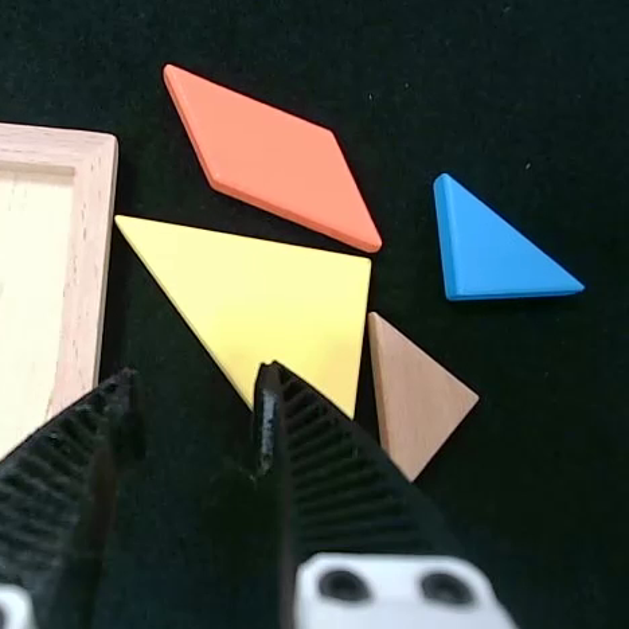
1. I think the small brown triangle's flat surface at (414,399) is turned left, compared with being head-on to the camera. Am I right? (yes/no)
no
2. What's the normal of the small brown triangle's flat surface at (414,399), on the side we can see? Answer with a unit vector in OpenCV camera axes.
[0.22, -0.14, -0.97]
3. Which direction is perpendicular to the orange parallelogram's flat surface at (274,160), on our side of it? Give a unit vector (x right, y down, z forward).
[0.27, -0.16, -0.95]
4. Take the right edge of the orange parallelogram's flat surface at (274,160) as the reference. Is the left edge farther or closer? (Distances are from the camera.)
closer
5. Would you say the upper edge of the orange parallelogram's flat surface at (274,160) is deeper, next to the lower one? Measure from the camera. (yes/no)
yes
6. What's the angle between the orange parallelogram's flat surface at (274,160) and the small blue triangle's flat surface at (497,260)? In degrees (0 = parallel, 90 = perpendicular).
3 deg
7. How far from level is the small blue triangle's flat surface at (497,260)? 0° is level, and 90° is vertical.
2 deg
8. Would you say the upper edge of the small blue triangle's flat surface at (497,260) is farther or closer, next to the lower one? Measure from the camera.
farther
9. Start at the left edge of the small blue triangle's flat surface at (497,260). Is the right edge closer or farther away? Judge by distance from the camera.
farther away
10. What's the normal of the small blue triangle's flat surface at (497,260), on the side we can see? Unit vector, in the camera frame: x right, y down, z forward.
[0.21, -0.15, -0.97]
